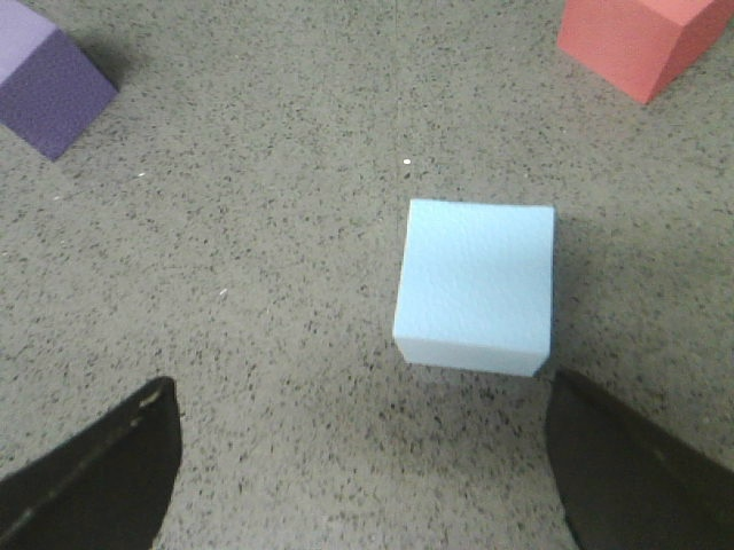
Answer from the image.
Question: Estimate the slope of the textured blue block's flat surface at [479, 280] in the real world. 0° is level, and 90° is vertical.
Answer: 1 degree

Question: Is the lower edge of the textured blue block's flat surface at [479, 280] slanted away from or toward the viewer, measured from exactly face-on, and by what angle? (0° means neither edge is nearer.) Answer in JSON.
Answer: {"direction": "toward", "degrees": 19}

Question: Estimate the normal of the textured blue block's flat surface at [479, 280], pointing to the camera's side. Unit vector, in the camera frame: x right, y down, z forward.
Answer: x=-0.14, y=-0.33, z=-0.93

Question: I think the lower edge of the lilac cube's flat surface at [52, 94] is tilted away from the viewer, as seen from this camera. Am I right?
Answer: yes

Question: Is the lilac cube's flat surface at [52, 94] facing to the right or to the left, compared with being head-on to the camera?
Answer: right

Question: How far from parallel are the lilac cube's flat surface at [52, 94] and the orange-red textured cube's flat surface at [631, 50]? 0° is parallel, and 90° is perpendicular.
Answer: 77 degrees

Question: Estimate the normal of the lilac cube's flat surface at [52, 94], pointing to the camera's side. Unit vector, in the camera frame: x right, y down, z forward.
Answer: x=0.79, y=0.52, z=-0.31

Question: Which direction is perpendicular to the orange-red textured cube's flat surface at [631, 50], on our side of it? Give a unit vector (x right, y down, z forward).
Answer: x=-0.75, y=0.65, z=-0.11

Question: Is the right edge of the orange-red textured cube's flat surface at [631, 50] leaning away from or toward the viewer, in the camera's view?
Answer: toward

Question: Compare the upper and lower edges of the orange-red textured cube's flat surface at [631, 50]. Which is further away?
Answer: the lower edge

